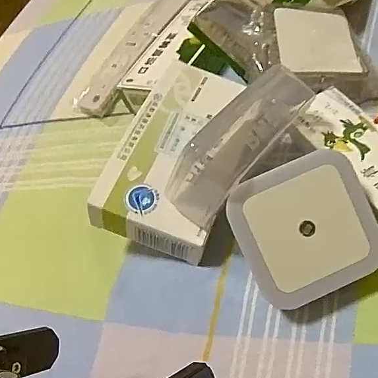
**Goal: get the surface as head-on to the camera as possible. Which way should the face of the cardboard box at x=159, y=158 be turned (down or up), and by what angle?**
turn it down by 29°

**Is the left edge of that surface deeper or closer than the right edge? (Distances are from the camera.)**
deeper

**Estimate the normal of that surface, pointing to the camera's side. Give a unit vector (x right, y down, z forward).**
(-0.09, -0.43, -0.90)

